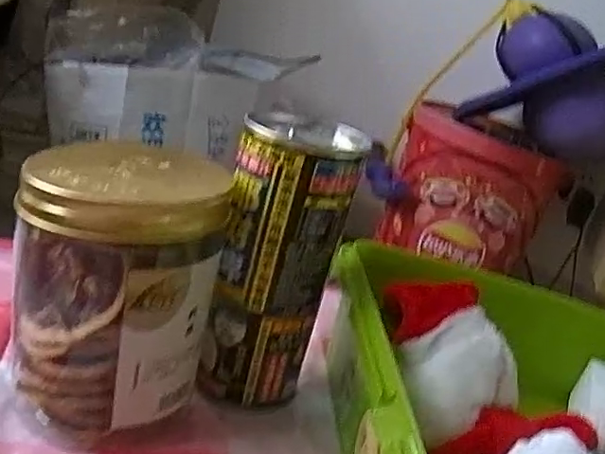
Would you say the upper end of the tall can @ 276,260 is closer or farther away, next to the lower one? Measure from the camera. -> Closer
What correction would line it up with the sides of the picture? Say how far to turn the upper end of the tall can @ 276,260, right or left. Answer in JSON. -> {"turn": "left", "degrees": 12}
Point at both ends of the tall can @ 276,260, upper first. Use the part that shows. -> 310,116 and 247,407
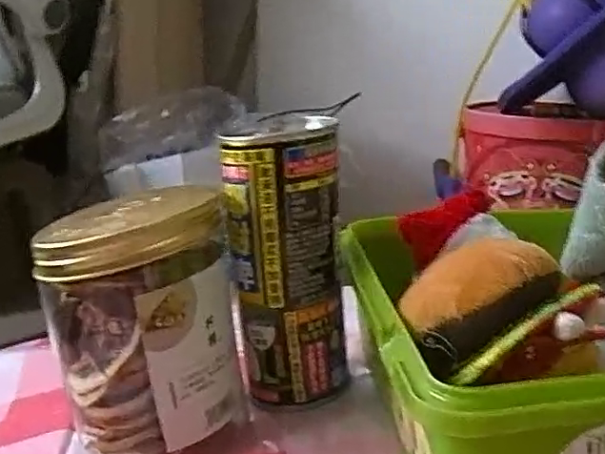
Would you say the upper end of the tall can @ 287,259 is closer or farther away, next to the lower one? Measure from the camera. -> Closer
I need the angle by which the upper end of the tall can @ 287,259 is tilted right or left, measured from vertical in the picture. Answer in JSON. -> {"direction": "left", "degrees": 5}
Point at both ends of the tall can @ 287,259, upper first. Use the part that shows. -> 279,113 and 303,405
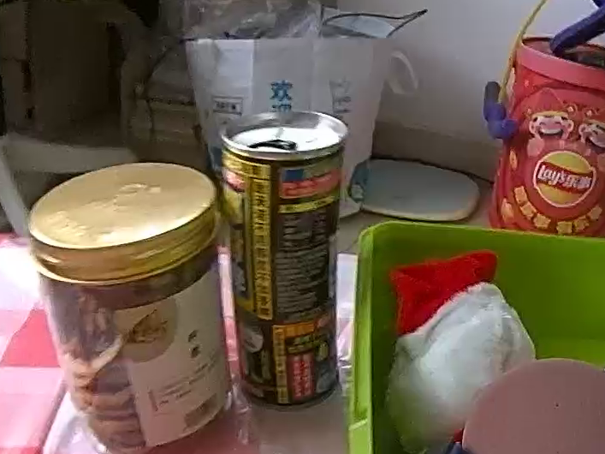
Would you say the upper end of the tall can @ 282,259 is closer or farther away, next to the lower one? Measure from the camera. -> Closer
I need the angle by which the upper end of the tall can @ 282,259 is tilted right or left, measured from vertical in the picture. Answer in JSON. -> {"direction": "left", "degrees": 2}
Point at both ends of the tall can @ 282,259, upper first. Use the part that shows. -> 283,112 and 291,406
